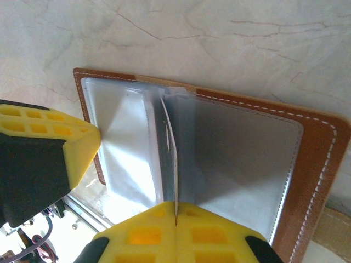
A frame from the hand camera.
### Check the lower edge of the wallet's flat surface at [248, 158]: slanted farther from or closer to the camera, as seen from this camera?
farther

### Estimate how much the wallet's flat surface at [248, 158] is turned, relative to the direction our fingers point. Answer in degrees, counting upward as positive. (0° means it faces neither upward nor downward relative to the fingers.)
-3

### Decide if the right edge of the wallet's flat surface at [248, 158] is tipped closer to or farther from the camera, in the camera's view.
closer

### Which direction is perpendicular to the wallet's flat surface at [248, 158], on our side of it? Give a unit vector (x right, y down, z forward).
x=-0.56, y=0.41, z=-0.72

